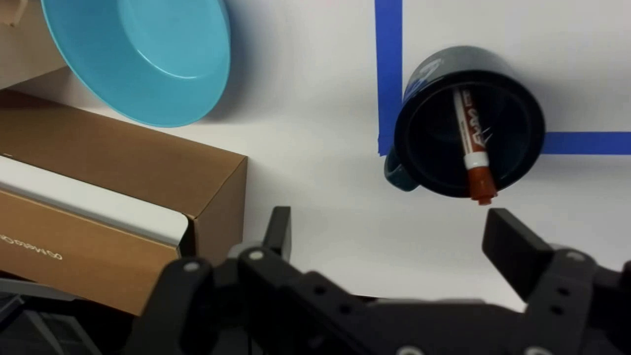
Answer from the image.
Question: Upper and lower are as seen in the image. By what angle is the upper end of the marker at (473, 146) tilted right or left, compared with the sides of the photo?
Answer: left by 12°

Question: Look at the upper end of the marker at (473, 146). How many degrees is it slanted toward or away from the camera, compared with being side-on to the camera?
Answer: away from the camera by 18°

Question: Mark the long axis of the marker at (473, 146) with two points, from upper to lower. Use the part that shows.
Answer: (461, 88) and (486, 205)

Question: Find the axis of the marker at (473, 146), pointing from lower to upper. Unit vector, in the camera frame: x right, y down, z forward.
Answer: x=-0.08, y=-0.96, z=0.28

